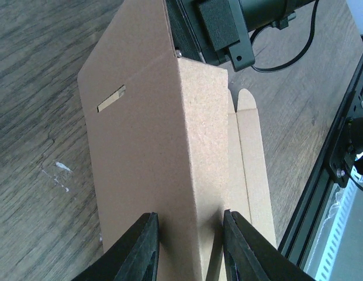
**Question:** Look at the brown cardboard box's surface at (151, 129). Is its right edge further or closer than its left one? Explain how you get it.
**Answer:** Normal (right, down, forward): (-0.80, 0.11, -0.59)
Result: Closer.

